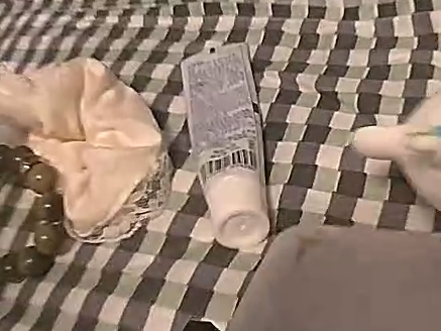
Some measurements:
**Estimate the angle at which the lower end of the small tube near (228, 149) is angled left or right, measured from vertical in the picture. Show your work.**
Ends: lower (247, 250); upper (212, 47)
Result: 10 degrees right

